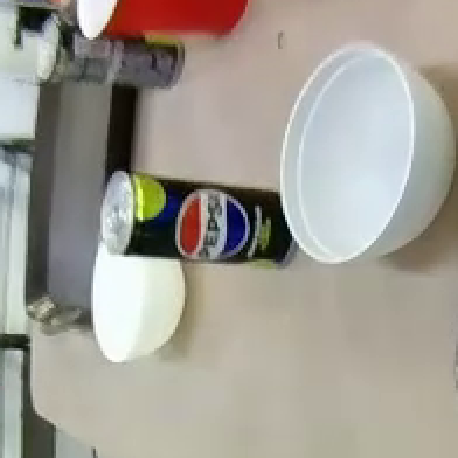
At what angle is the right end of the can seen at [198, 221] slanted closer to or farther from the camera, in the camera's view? 23° farther
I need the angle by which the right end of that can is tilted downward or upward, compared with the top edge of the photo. 5° down
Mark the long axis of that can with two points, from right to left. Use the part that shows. [296, 231] and [101, 214]
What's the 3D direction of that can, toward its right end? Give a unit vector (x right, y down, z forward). (0.90, 0.09, 0.42)
